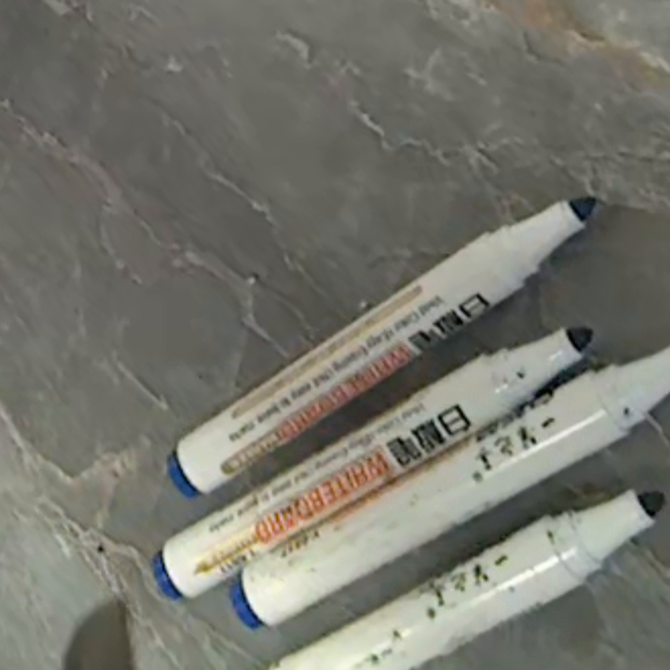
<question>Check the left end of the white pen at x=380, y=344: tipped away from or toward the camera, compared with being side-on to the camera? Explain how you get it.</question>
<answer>Ends: left x=174, y=482; right x=595, y=201
Axis, right to left (right, down, forward): [-0.78, 0.52, 0.36]
Result: Away from the camera</answer>
